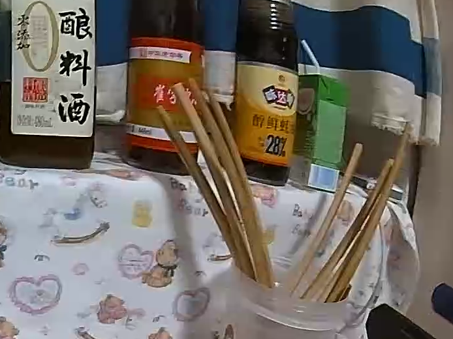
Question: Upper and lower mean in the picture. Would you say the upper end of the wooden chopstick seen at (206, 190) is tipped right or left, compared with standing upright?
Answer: Left

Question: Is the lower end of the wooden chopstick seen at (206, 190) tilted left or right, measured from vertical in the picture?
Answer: Right

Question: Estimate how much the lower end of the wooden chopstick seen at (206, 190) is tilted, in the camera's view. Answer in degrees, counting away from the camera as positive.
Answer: 7

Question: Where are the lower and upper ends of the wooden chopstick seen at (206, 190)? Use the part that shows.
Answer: (247, 279) and (156, 107)

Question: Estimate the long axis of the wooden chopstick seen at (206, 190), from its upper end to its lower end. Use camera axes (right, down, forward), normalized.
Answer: (0.49, 0.86, 0.10)

